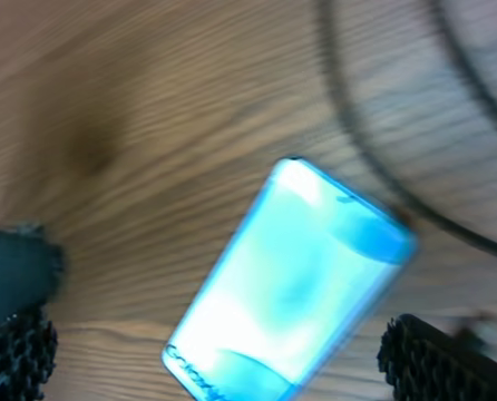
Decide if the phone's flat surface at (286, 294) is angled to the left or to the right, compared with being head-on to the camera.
To the left.

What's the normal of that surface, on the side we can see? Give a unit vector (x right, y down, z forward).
x=-0.40, y=0.06, z=-0.91

